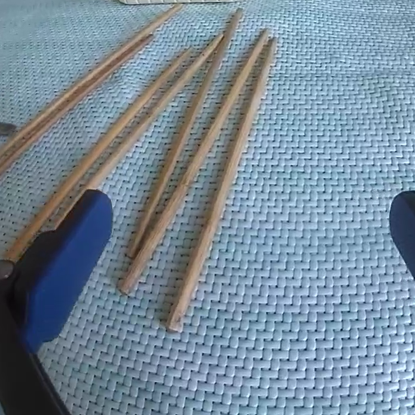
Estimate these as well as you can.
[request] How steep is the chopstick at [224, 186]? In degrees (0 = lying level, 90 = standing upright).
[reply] 0 degrees
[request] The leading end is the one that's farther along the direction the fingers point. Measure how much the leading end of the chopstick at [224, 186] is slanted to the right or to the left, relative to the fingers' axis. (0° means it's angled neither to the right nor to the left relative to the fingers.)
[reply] 17 degrees to the right
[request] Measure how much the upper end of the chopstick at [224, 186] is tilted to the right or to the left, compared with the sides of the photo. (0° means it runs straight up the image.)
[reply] 20 degrees to the right
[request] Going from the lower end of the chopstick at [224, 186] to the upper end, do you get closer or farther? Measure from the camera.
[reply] farther
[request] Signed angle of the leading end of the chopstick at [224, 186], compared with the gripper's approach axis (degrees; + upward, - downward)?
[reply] 29
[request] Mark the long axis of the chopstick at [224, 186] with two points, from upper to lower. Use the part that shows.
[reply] [277, 39] and [172, 331]
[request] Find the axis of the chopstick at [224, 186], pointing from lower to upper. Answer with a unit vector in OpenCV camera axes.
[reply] x=0.32, y=-0.85, z=0.41
